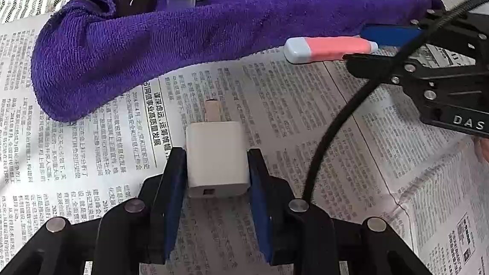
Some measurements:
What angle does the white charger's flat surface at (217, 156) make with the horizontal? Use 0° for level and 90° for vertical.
5 degrees
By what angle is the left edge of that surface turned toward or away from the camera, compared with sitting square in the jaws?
toward by 5 degrees
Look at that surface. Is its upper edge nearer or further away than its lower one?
further away
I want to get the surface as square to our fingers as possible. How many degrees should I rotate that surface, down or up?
turn it down by 45 degrees
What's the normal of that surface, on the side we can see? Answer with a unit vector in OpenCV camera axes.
[0.20, -0.33, -0.92]
